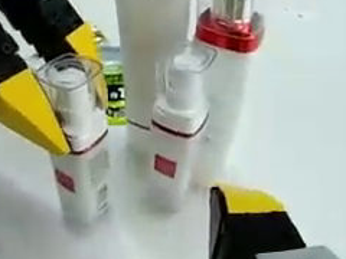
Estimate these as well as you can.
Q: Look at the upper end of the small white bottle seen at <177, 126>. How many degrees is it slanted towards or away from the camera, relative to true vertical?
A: Away from the camera by 6 deg.
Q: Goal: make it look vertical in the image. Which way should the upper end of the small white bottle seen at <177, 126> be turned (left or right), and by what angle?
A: Turn it left by 7 deg.
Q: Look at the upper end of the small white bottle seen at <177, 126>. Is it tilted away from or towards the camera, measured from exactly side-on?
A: Towards the camera.
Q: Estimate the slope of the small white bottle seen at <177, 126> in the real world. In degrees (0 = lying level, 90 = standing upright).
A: 84 deg.
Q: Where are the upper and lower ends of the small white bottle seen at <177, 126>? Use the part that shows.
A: <184, 42> and <163, 209>
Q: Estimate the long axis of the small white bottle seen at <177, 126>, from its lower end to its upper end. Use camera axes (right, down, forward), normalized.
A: (0.08, -0.79, -0.61)
